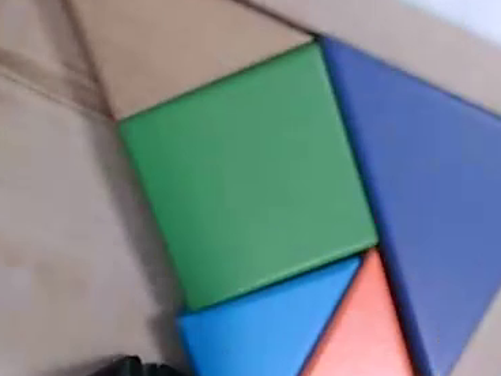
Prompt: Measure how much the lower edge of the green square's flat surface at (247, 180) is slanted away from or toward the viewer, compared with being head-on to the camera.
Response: 1° away

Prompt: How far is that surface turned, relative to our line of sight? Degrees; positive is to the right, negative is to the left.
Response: 4

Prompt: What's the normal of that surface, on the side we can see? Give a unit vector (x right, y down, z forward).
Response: (0.08, 0.03, -1.00)

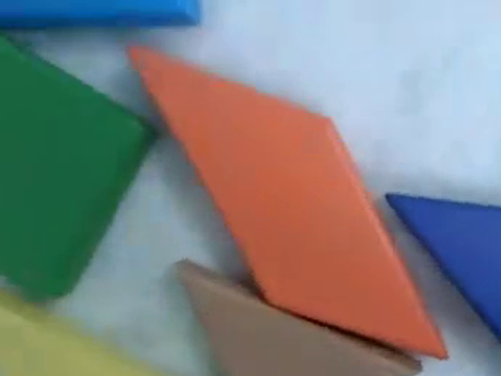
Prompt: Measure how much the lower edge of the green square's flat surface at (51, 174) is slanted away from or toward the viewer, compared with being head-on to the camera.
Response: 3° away

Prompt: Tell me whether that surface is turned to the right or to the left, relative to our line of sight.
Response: left

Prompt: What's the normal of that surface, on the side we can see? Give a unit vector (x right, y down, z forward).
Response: (-0.21, 0.04, -0.98)

